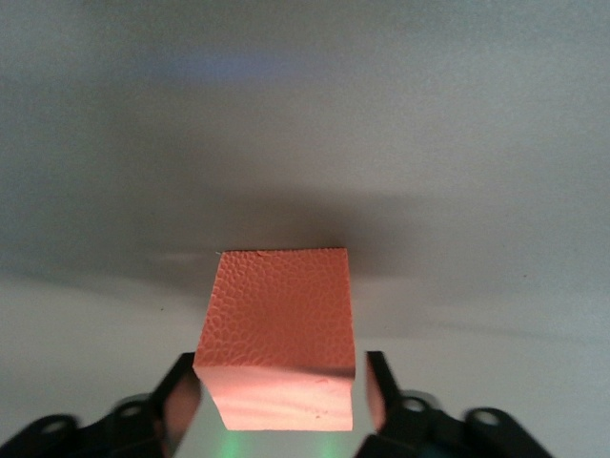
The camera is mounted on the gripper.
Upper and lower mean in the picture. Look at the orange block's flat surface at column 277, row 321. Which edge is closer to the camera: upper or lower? the lower edge
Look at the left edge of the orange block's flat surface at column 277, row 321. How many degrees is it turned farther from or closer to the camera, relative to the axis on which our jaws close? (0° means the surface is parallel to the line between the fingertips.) farther from the camera by 5°
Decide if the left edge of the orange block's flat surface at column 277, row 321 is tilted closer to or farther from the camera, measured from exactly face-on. farther from the camera
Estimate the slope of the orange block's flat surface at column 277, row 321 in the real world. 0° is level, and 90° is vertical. 89°
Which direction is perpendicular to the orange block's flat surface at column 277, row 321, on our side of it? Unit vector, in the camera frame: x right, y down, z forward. x=-0.10, y=-0.74, z=-0.67
